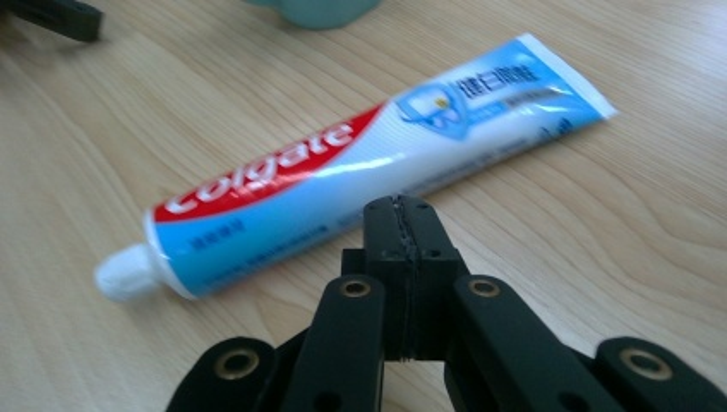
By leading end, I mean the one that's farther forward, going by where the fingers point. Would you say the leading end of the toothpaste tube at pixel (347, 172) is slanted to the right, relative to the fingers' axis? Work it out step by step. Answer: Ends: right (593, 53); left (101, 291)
Axis, left to right (right, down, forward): (0.87, -0.44, 0.22)
Fingers: (-0.01, -0.31, 0.95)
Result: Yes
